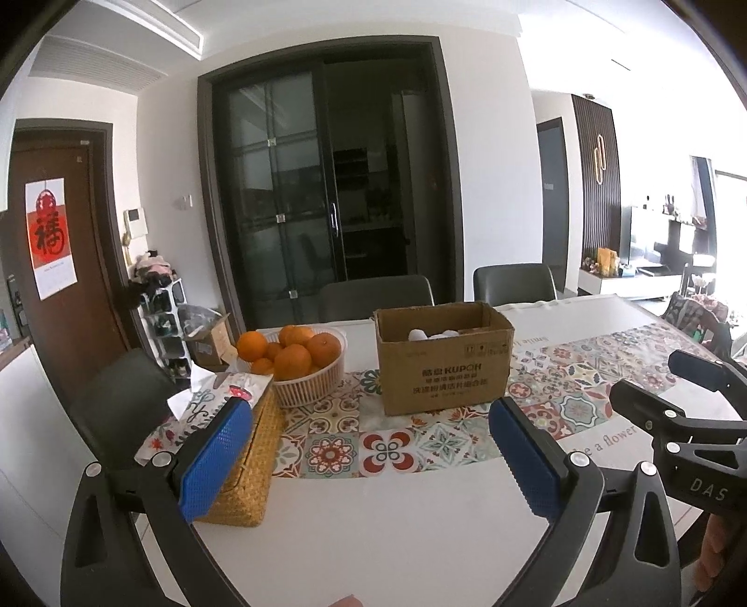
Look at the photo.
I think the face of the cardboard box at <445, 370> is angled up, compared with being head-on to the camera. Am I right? no
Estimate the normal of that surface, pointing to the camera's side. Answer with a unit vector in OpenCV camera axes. [0.01, 0.34, -0.94]
